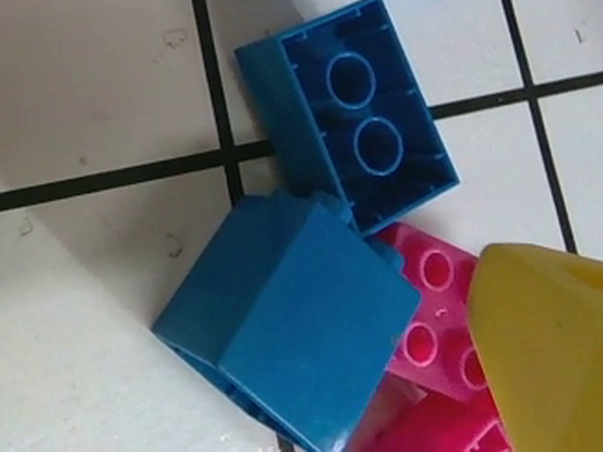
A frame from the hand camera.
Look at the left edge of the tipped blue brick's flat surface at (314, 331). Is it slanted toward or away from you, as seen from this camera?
toward me
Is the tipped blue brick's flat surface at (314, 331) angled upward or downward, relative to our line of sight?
downward
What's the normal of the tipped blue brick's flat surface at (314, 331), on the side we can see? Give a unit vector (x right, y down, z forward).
[0.53, 0.09, -0.84]
